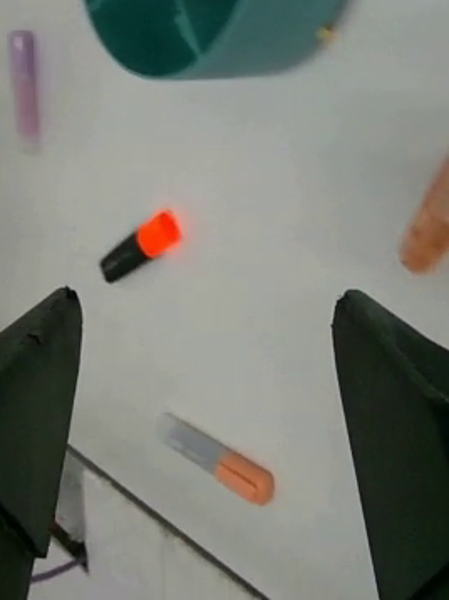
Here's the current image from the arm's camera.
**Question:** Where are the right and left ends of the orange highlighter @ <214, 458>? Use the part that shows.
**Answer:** <272, 496> and <158, 422>

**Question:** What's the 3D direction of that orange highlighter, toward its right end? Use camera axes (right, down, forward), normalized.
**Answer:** x=0.68, y=0.26, z=-0.69

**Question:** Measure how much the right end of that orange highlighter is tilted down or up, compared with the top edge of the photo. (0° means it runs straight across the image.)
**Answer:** 33 degrees down.

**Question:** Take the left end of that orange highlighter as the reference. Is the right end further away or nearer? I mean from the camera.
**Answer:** Nearer.

